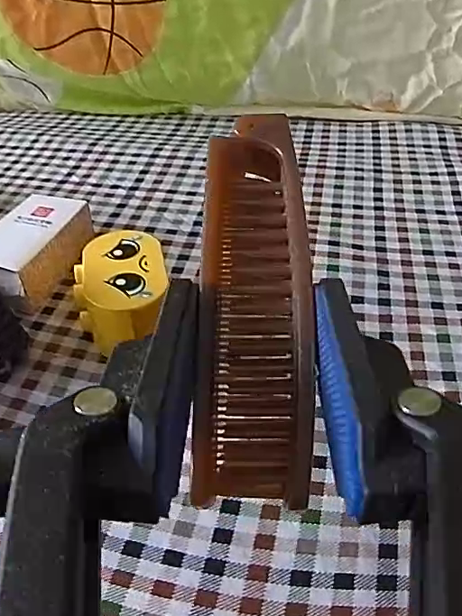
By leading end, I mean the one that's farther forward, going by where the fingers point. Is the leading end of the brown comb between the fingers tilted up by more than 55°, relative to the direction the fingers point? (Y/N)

N

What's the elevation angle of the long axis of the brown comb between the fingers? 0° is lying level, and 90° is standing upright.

30°

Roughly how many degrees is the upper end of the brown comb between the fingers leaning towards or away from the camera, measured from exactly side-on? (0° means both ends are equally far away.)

22° away

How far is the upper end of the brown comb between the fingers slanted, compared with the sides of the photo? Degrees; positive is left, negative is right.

1

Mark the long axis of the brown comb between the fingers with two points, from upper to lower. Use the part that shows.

x=253, y=116 and x=260, y=510

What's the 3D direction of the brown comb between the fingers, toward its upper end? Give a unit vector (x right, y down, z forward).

[0.01, -0.94, 0.34]

